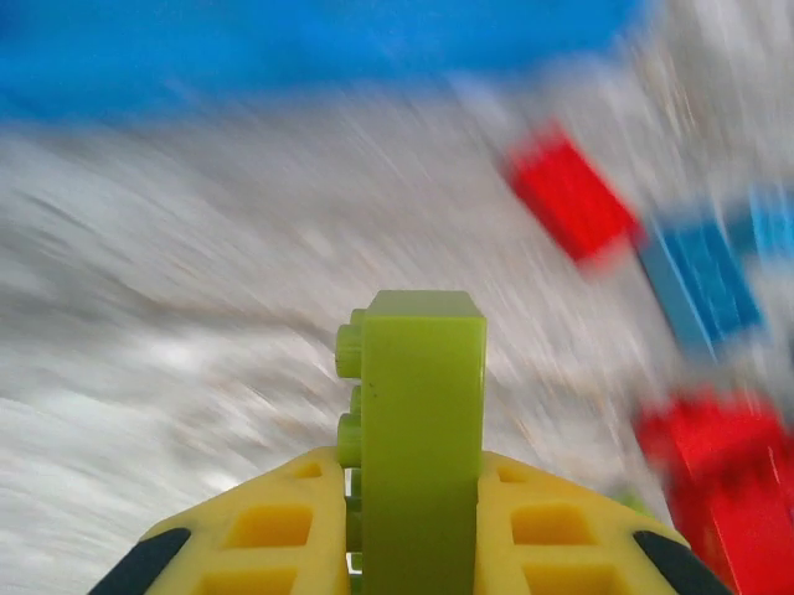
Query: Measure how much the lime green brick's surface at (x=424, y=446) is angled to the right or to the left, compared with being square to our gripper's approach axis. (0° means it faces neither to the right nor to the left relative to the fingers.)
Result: 0°
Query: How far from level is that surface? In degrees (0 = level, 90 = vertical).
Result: 17°
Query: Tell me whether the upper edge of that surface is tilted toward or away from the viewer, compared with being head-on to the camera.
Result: toward
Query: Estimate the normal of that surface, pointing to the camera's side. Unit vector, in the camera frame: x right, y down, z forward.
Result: (-0.03, 0.09, -1.00)
